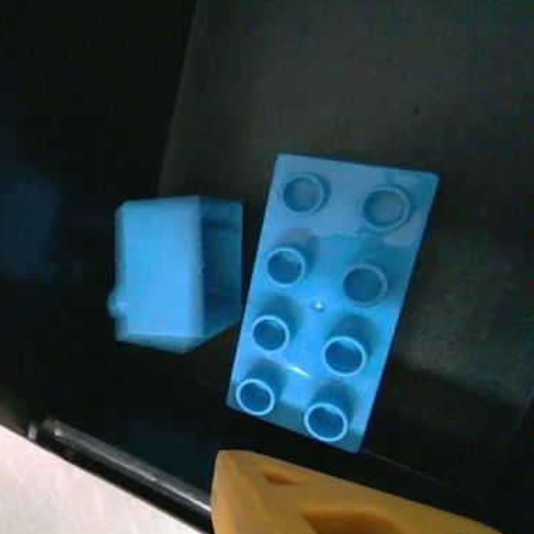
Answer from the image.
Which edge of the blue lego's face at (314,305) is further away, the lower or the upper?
The lower edge.
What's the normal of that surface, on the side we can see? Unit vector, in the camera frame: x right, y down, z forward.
(-0.17, 0.19, -0.97)
